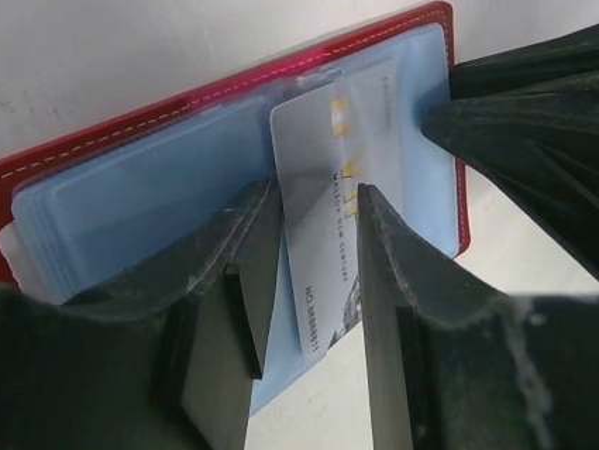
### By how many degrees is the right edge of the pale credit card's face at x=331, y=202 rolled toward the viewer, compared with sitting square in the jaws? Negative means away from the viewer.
-40

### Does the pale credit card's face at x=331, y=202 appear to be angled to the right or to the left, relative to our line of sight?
to the right

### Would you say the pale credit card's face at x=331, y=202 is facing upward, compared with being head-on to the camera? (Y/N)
N

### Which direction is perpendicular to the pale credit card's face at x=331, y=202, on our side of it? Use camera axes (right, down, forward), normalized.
(0.61, 0.35, -0.71)

